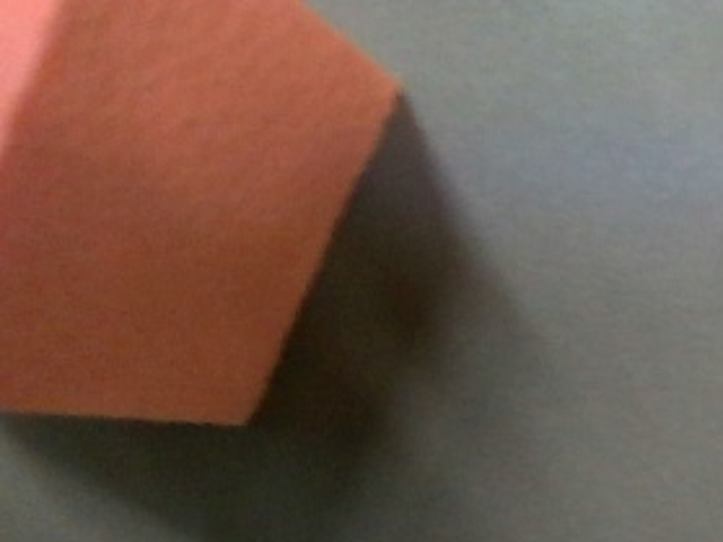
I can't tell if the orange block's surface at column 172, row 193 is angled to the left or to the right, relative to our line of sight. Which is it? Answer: Right.
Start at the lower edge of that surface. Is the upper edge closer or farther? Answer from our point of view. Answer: Closer.
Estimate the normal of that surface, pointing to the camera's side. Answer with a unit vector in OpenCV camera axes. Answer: [0.79, 0.42, -0.45]
